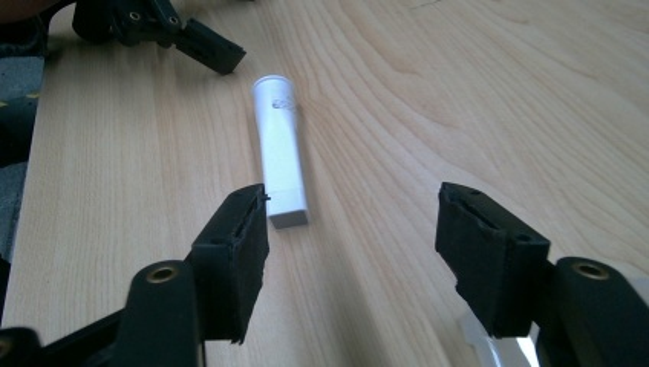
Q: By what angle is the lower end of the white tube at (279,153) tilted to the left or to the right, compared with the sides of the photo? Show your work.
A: Ends: lower (289,227); upper (269,75)
Result: 7 deg to the right
